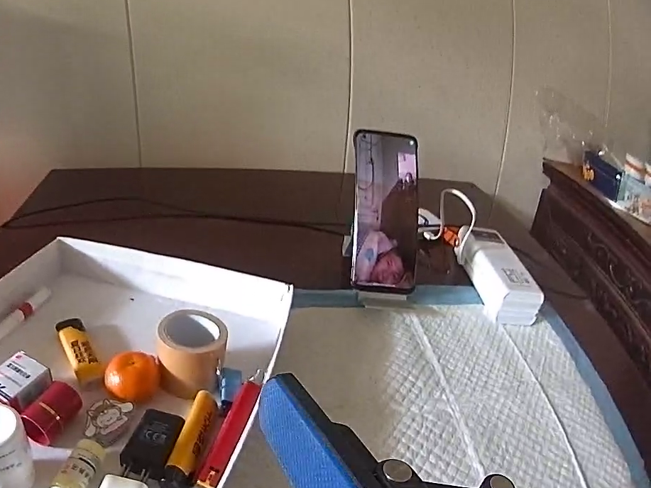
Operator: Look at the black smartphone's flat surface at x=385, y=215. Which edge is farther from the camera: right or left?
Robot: right
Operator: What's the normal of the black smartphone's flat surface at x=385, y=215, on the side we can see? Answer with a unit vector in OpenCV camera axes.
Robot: [0.18, -0.03, -0.98]
